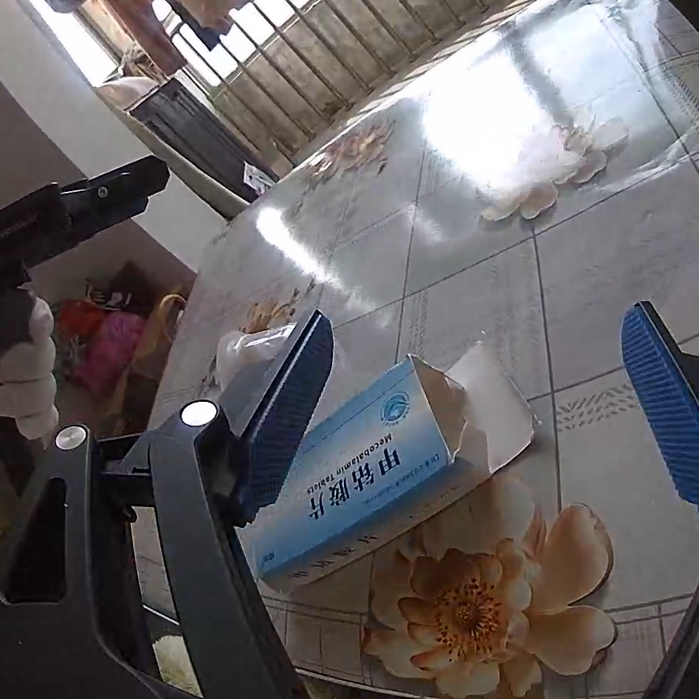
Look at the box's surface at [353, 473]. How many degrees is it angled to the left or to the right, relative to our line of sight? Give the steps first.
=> Normal (right, down, forward): (-0.69, -0.48, -0.54)
Result: To the left by 47°.
